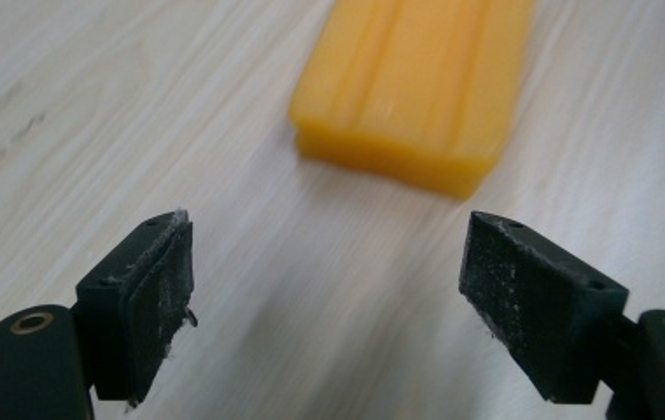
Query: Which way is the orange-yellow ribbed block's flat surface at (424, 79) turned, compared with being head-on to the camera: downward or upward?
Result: up
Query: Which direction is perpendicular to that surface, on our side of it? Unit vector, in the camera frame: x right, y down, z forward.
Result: (0.01, -0.32, -0.95)
